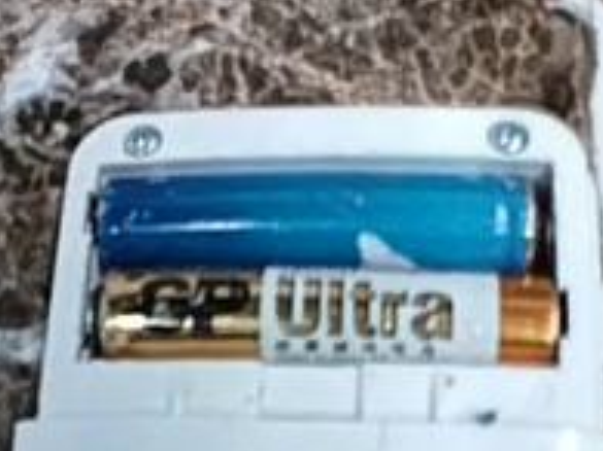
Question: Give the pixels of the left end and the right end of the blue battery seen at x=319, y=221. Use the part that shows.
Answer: x=97, y=228 and x=542, y=227

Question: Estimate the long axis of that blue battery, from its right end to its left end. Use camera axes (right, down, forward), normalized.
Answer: [-0.99, 0.01, 0.15]

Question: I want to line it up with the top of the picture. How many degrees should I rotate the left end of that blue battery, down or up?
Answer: 0 degrees.

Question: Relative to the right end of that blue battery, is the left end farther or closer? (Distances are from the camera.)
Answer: Farther.

